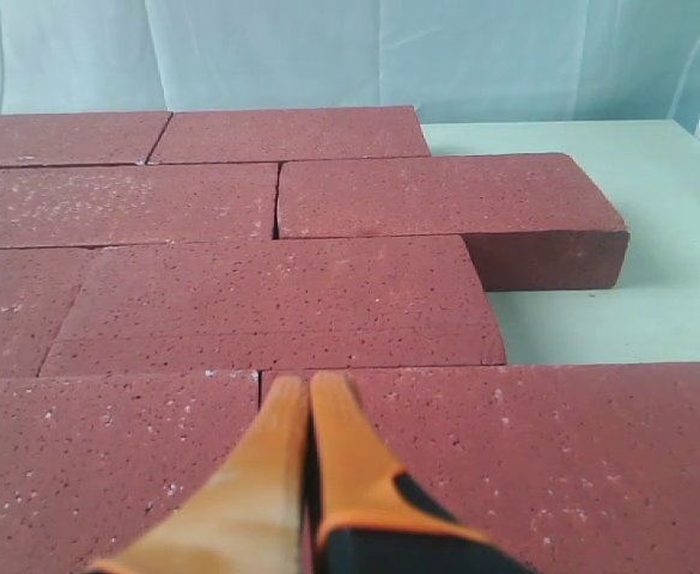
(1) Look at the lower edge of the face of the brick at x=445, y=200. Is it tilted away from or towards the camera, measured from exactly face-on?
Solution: Towards
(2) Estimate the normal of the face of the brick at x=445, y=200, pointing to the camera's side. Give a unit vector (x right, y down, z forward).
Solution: [0.01, -0.79, -0.62]
